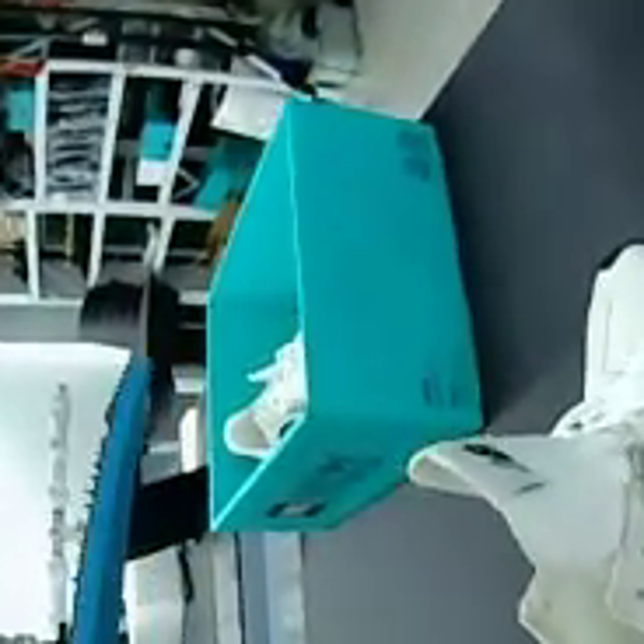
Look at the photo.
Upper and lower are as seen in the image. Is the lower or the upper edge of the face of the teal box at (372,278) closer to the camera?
the lower edge
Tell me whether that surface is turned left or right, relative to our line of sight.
right
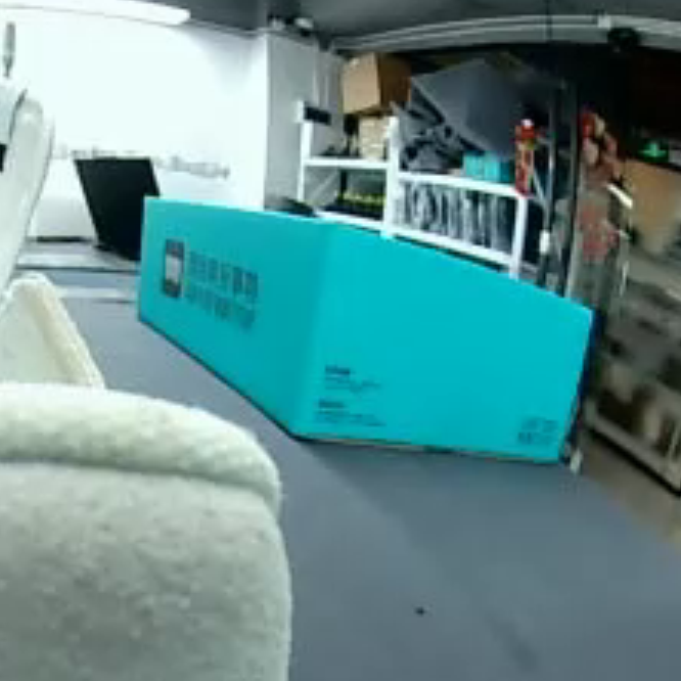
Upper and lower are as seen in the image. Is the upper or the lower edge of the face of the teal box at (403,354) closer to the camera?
the upper edge
